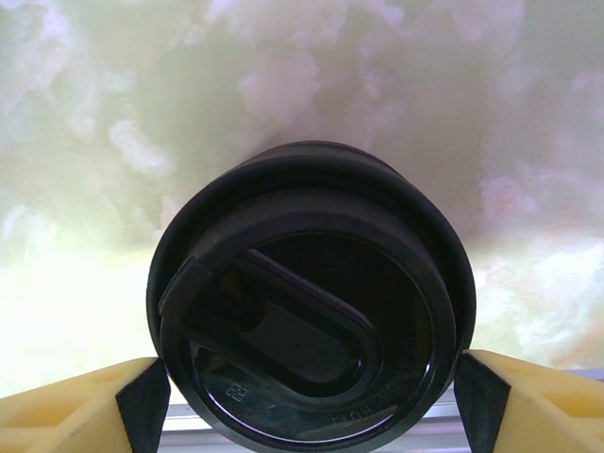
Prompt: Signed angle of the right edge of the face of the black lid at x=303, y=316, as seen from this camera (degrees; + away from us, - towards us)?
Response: 0

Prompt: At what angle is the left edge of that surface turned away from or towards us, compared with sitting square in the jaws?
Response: 1 degree towards us

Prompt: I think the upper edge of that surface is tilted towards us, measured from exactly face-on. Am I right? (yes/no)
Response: yes

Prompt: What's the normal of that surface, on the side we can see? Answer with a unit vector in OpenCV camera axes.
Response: [0.00, 0.32, -0.95]

